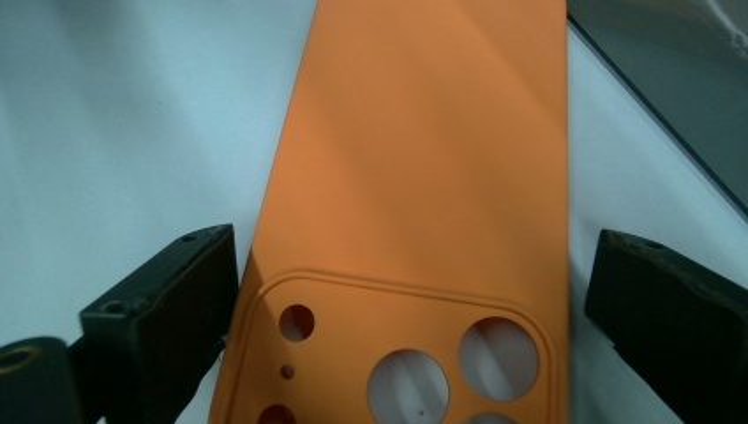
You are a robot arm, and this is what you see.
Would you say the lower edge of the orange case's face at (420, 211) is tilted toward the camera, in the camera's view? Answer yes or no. yes
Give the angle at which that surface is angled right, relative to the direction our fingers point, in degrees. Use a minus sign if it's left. -1
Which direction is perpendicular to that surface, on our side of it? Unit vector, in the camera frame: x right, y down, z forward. x=0.00, y=-0.35, z=-0.94
